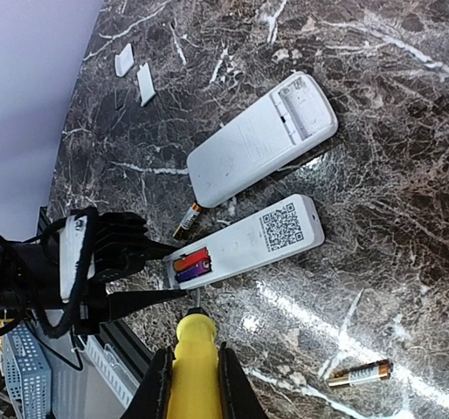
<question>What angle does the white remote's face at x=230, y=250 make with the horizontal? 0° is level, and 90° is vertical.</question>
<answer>1 deg</answer>
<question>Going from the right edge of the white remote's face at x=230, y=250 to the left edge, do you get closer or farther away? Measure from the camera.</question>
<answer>farther away</answer>
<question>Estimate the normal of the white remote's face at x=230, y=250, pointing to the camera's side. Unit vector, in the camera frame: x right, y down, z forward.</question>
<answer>x=-0.65, y=-0.06, z=-0.76</answer>
